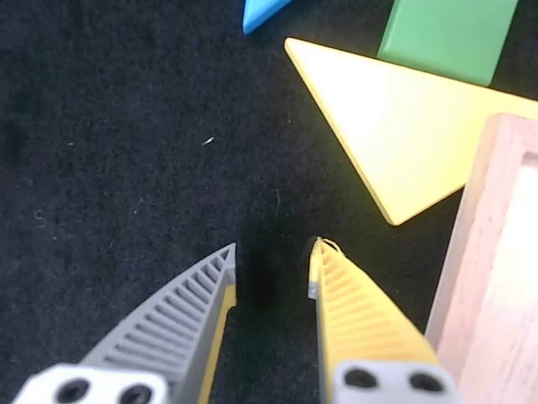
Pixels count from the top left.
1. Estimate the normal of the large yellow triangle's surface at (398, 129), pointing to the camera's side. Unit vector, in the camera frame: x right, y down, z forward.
x=-0.04, y=0.08, z=-1.00
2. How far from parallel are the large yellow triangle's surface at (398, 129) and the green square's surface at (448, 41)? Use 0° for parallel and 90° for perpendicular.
1 deg
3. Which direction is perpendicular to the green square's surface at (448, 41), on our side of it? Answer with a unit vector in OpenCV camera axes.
x=-0.02, y=0.09, z=-1.00
